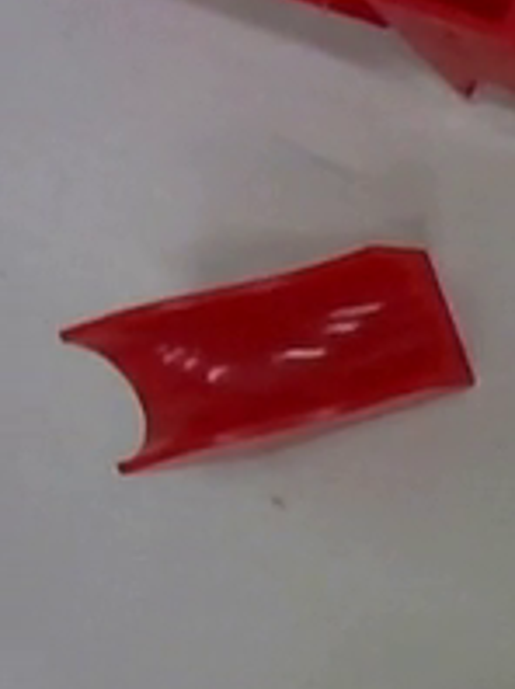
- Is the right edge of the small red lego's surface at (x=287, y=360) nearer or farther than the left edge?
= Nearer
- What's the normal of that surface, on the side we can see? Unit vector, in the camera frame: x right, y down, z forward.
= [-0.34, -0.10, -0.93]
